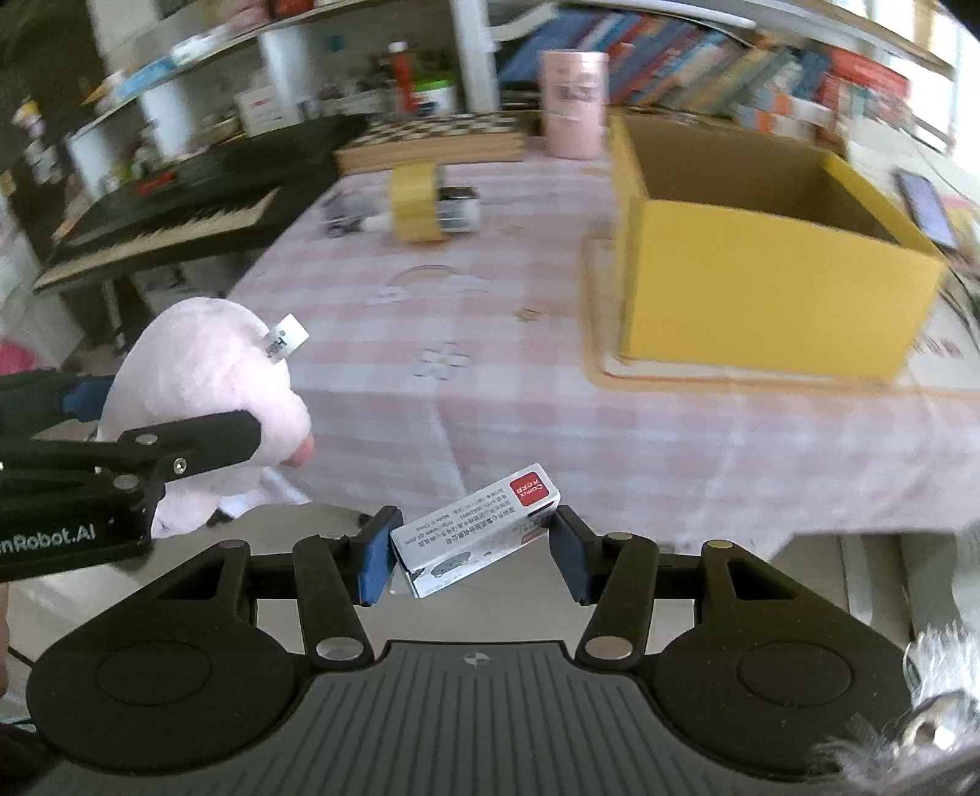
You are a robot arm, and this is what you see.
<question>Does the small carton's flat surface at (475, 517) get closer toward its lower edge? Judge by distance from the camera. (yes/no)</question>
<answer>Yes</answer>
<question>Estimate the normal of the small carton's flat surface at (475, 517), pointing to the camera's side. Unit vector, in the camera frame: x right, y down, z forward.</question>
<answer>x=0.05, y=-0.64, z=-0.77</answer>
